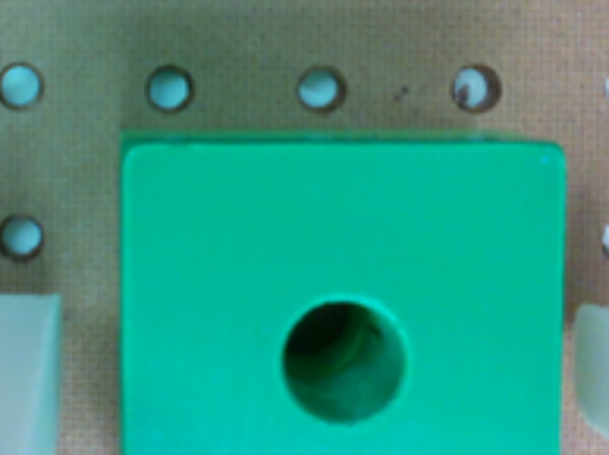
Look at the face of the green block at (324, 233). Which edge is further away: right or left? right
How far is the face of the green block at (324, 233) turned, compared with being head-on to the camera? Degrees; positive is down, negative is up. 12
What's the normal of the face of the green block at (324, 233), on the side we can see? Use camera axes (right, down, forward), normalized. (0.21, 0.19, -0.96)
